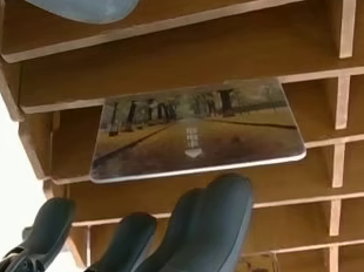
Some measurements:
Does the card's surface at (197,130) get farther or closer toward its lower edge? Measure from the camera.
Closer

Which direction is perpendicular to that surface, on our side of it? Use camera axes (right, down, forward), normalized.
(-0.12, -0.83, -0.54)

